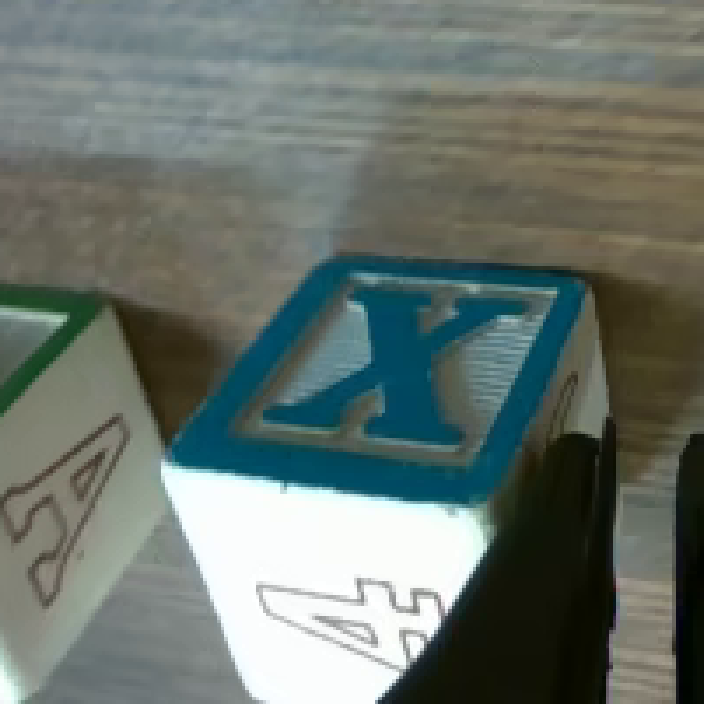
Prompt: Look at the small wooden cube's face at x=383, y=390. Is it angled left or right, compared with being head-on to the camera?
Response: Left

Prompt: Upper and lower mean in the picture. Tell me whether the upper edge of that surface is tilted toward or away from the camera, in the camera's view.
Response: Away

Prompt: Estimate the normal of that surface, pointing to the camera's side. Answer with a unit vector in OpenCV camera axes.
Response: [-0.25, -0.72, -0.65]

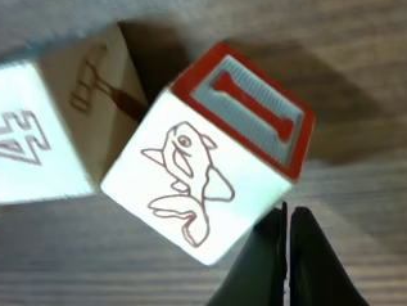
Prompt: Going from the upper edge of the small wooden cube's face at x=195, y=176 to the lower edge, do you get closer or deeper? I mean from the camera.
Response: Deeper

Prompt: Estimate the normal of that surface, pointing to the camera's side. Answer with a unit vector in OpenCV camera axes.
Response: [-0.32, 0.52, -0.79]

